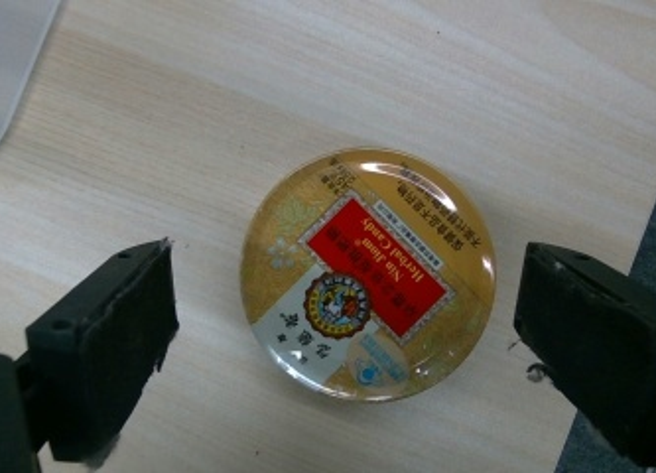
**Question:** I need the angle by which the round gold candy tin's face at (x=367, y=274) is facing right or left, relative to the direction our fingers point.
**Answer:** Left by 1°

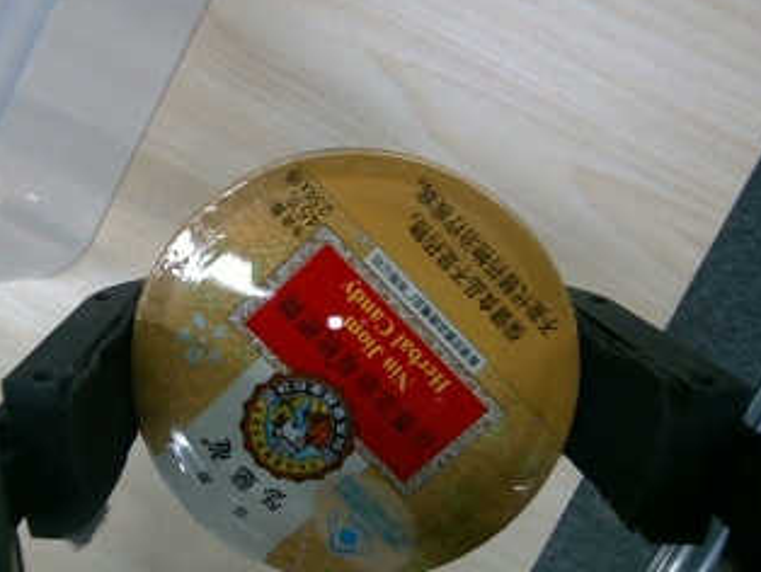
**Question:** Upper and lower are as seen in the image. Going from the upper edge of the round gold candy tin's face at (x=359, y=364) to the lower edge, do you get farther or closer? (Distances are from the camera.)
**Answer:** Farther

